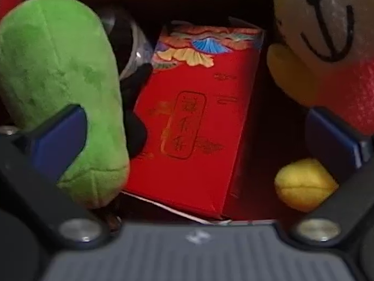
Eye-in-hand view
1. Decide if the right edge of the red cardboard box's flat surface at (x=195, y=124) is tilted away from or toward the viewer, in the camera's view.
toward
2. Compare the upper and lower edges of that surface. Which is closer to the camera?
lower
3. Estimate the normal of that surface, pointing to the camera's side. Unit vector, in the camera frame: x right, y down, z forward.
[-0.34, -0.26, -0.90]
